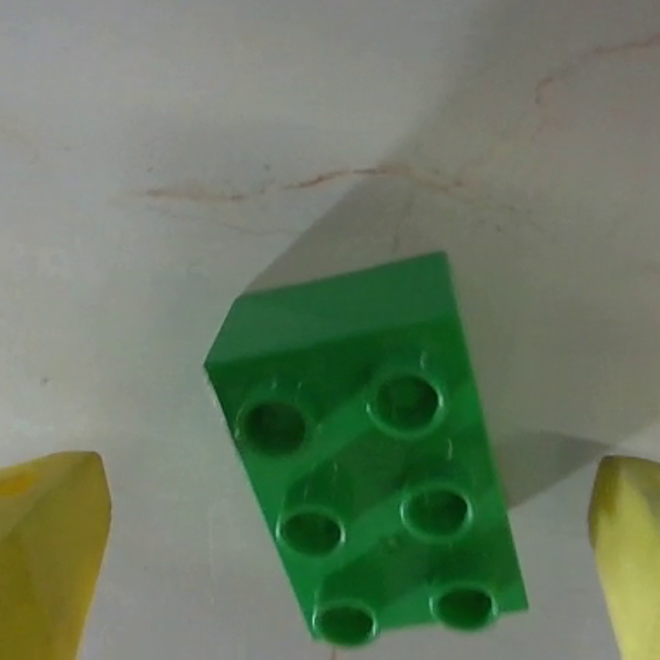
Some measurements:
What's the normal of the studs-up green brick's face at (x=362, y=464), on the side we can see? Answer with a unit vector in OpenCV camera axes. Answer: (-0.08, 0.43, -0.90)
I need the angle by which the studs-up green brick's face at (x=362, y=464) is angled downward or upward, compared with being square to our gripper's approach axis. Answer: 8 deg upward.
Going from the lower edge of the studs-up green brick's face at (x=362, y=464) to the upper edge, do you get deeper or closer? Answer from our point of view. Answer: Closer.
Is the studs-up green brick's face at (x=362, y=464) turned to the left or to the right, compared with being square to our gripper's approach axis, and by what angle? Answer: 3 deg to the left.
